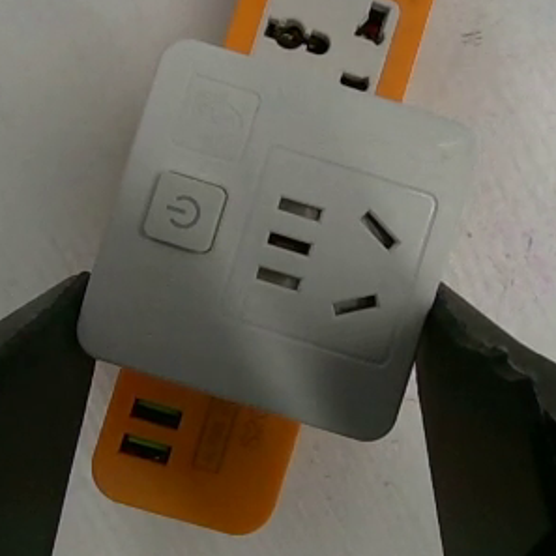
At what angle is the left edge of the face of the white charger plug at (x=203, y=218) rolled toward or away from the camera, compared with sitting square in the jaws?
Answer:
toward the camera by 2 deg
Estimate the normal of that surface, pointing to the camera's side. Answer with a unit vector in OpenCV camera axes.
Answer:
[0.02, -0.02, -1.00]
